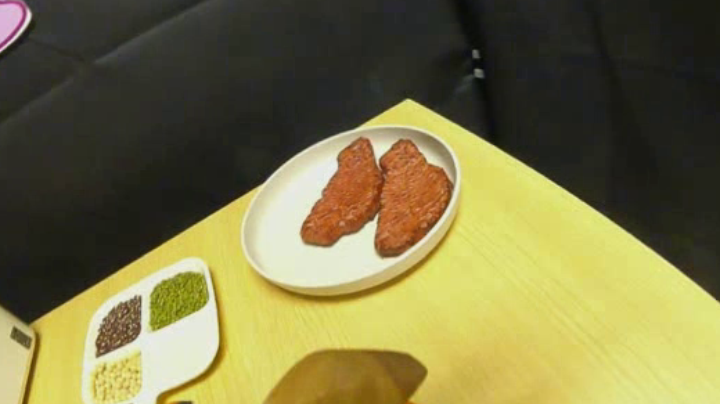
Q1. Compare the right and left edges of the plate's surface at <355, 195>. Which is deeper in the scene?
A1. The left edge

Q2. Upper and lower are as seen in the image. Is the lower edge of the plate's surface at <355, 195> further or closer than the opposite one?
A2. Closer

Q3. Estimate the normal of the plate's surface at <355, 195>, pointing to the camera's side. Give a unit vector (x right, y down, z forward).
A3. (-0.49, -0.62, -0.61)

